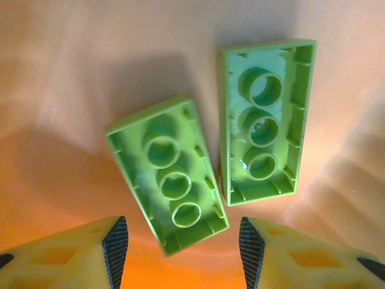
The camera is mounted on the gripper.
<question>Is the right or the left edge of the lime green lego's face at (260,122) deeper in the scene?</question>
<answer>The right edge</answer>
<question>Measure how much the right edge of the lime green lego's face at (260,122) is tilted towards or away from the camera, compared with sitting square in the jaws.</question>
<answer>7° away from the camera</answer>
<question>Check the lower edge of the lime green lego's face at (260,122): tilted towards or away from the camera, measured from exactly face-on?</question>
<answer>Away from the camera</answer>
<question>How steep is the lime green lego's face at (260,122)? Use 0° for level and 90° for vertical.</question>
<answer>2°</answer>
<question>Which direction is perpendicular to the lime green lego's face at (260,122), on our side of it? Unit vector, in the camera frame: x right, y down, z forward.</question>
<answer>(0.16, 0.43, -0.89)</answer>
